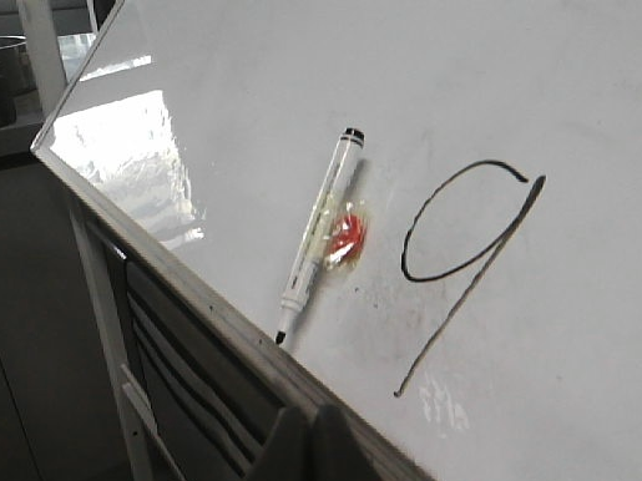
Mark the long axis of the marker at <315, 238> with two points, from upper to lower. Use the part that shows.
<354, 129> and <278, 343>
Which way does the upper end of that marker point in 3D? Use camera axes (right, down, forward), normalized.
x=0.33, y=-0.92, z=0.20
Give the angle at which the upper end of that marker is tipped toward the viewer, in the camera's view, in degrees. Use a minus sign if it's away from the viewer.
-12
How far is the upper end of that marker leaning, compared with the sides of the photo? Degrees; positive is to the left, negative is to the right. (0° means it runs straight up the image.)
-20
